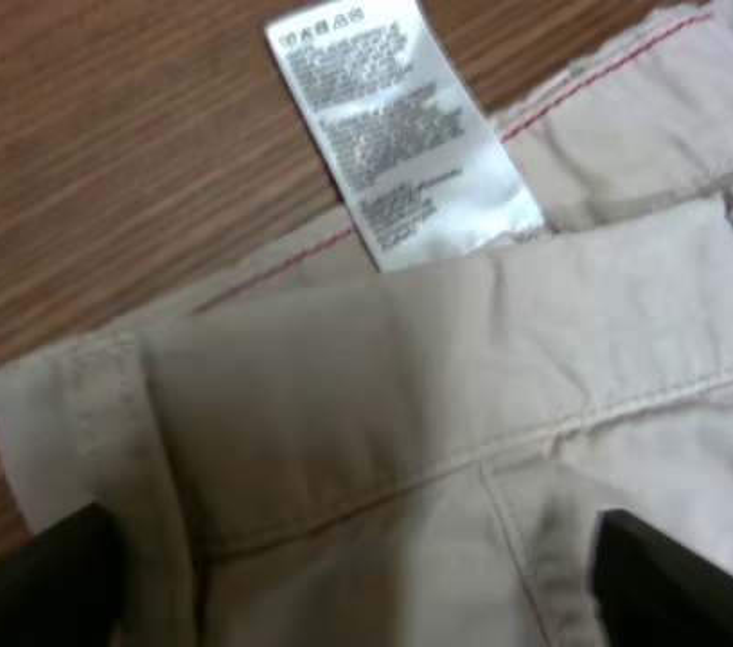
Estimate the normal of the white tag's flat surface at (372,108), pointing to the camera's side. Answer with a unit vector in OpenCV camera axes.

(0.06, -0.17, -0.98)

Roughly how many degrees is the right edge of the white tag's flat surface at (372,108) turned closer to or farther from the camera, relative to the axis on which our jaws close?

3° farther

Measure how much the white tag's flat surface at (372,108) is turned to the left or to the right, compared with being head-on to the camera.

4° right

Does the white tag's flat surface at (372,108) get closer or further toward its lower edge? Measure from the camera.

Closer

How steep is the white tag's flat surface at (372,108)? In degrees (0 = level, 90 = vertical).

1°

